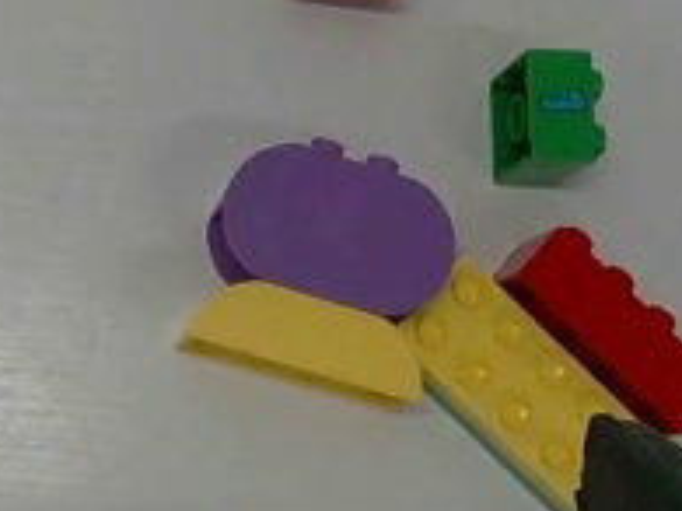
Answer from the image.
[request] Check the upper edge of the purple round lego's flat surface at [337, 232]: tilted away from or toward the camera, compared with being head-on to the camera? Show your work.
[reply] Normal (right, down, forward): x=0.22, y=-0.16, z=-0.96
Result: away
